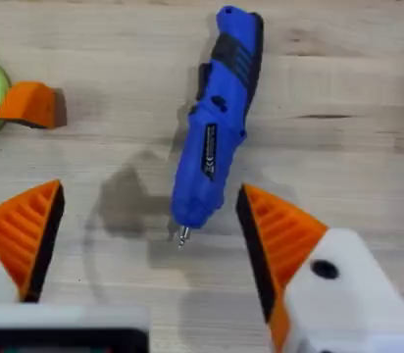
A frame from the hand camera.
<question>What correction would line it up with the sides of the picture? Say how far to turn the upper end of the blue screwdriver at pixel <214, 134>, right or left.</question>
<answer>turn it 16° left</answer>
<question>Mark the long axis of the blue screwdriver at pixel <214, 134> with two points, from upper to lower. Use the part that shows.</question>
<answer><250, 9> and <181, 247></answer>
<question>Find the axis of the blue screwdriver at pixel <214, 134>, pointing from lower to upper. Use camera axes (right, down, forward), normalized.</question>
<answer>[0.27, -0.96, 0.04]</answer>
